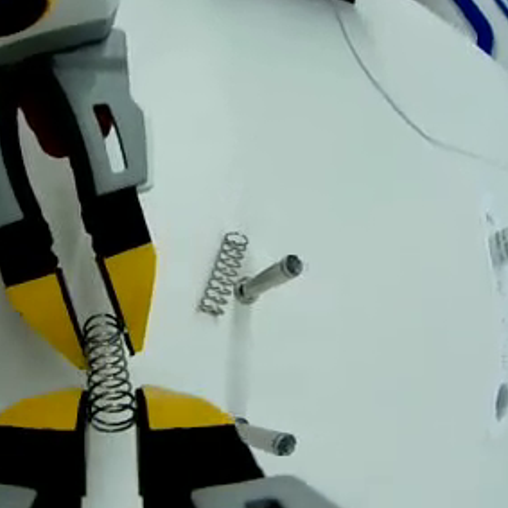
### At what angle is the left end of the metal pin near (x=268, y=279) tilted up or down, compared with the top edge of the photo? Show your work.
Ends: left (x=236, y=296); right (x=300, y=261)
Result: down by 29°

